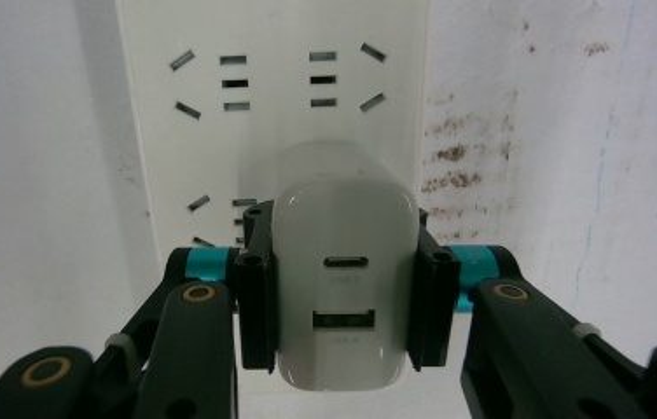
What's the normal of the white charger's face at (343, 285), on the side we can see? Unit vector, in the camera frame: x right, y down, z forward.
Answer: x=0.09, y=0.25, z=-0.96
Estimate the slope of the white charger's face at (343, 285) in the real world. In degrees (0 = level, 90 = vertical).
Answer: 3°
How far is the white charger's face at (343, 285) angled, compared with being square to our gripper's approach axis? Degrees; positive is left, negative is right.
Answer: 0
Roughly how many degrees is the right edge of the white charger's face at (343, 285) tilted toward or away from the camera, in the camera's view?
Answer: away from the camera by 8°
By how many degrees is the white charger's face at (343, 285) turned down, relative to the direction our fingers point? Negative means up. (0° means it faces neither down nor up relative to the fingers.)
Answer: -3
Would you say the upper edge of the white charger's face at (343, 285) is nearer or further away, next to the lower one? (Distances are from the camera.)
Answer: nearer
